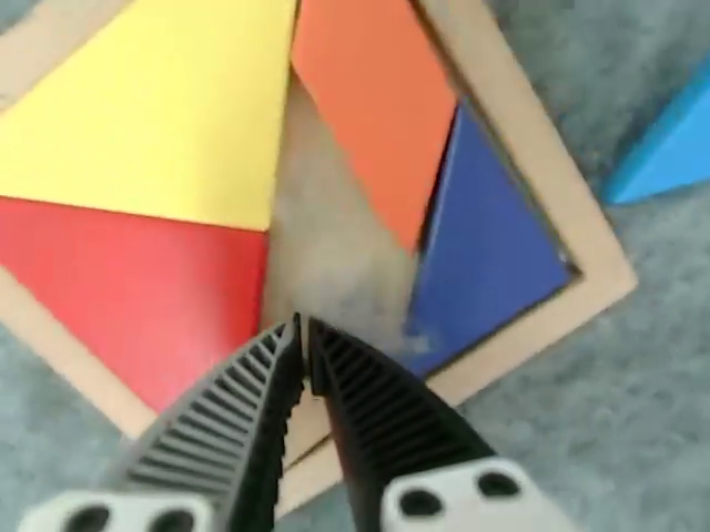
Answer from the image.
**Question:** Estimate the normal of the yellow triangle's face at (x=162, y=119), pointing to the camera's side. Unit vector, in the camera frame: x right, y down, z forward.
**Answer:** (0.06, 0.25, -0.97)

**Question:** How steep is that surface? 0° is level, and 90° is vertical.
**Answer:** 2 degrees

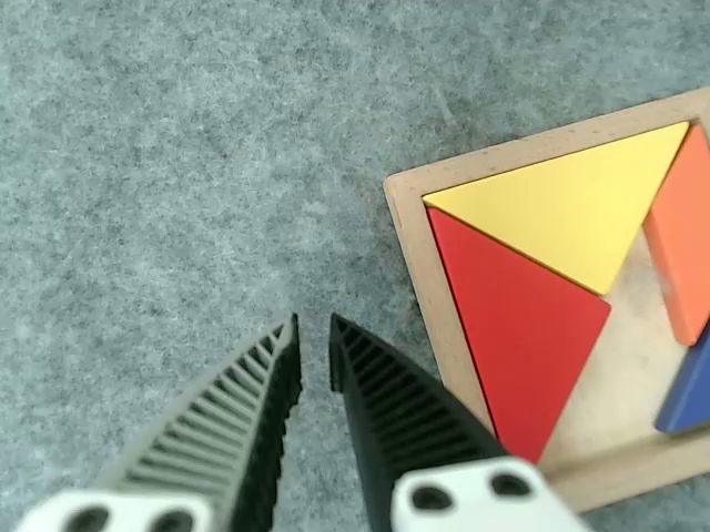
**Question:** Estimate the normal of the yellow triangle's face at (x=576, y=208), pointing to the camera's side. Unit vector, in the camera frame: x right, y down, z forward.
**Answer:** (0.01, -0.14, -0.99)

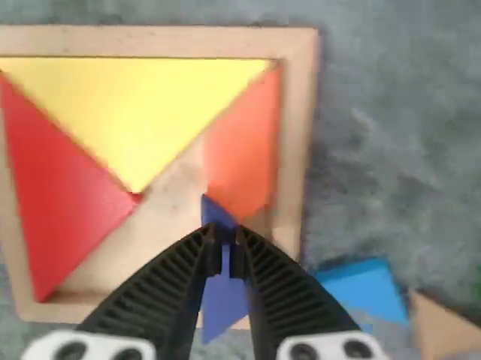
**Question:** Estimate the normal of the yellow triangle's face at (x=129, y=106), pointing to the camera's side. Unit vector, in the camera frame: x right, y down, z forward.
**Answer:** (-0.09, 0.28, -0.96)

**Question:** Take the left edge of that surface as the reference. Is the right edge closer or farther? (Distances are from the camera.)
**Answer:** closer

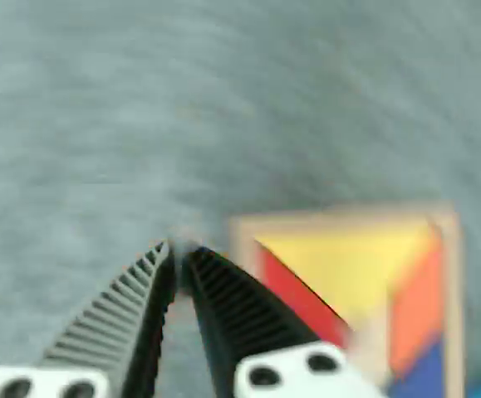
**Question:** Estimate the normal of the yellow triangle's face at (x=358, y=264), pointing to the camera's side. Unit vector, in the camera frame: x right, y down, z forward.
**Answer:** (0.21, 0.00, -0.98)

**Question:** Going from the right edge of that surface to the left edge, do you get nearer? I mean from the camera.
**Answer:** yes

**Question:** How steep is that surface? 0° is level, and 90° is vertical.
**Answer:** 1 degree

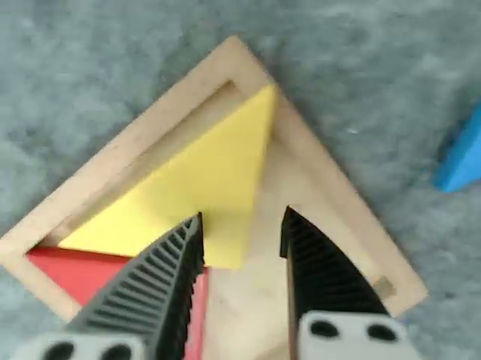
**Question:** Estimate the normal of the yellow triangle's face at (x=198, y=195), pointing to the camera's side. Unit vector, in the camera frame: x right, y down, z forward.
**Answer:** (-0.01, 0.37, -0.93)

